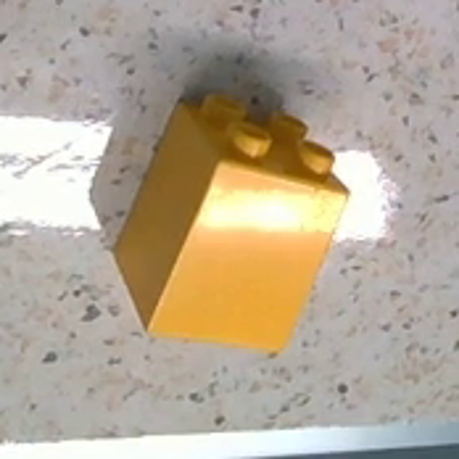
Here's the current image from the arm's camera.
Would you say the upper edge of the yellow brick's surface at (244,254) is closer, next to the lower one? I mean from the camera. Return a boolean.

true

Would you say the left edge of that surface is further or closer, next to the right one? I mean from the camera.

closer

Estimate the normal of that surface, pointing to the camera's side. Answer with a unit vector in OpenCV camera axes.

x=0.29, y=0.47, z=-0.83

